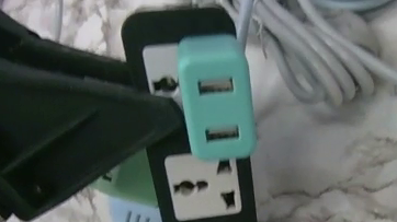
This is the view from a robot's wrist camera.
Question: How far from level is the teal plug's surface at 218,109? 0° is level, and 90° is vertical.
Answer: 60°.

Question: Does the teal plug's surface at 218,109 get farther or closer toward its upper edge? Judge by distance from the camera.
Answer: Closer.

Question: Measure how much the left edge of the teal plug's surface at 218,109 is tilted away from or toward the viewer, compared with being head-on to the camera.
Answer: Toward by 2°.

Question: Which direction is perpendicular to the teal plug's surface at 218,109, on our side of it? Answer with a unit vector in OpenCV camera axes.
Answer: x=-0.01, y=0.24, z=-0.97

